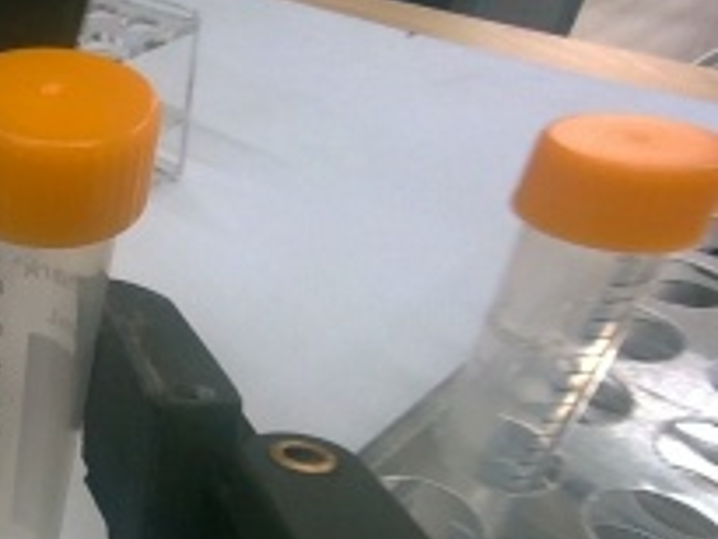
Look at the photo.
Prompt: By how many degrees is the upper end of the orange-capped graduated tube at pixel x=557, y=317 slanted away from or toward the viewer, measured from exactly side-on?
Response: 31 degrees toward.

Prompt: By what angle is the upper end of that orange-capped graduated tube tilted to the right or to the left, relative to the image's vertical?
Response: 26 degrees right.

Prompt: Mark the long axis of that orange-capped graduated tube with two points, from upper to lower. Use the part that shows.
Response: x=657, y=117 and x=472, y=492

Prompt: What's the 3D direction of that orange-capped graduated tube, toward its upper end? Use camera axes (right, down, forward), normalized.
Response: (0.20, -0.85, -0.50)

